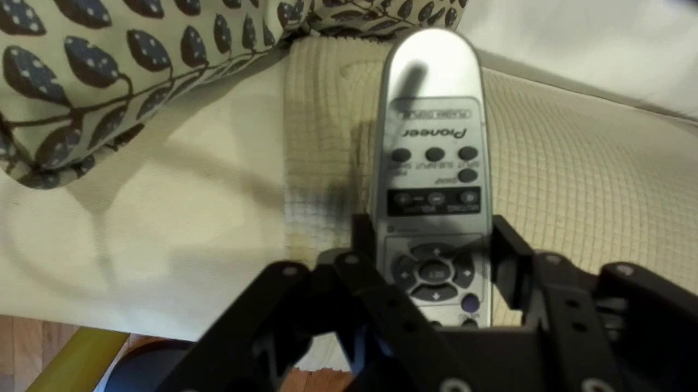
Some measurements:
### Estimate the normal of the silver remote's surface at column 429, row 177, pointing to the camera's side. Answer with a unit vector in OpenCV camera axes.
x=0.03, y=0.09, z=-1.00

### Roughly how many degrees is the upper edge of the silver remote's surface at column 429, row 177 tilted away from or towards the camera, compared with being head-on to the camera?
3° towards the camera

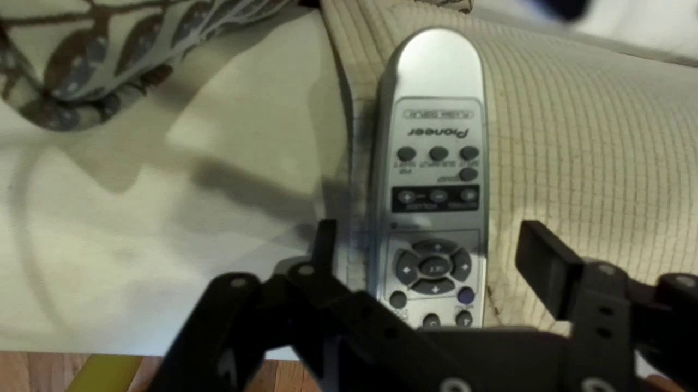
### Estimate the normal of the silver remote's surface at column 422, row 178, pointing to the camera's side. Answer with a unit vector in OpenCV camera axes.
x=0.13, y=0.17, z=-0.98

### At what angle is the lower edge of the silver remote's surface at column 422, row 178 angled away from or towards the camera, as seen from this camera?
8° away from the camera

